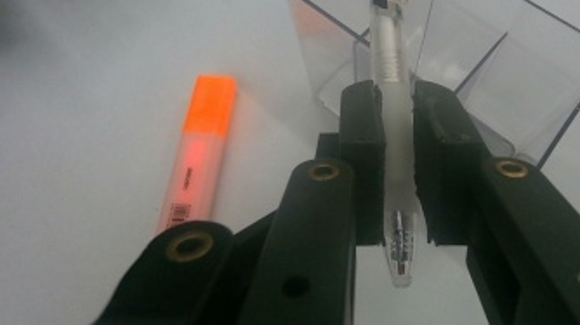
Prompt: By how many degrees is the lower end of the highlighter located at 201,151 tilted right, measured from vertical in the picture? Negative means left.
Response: -12

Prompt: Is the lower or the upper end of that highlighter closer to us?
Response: The lower end.

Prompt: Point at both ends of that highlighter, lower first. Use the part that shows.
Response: 184,234 and 218,73

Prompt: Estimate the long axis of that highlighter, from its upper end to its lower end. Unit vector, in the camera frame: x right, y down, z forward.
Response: (-0.09, 0.96, -0.28)

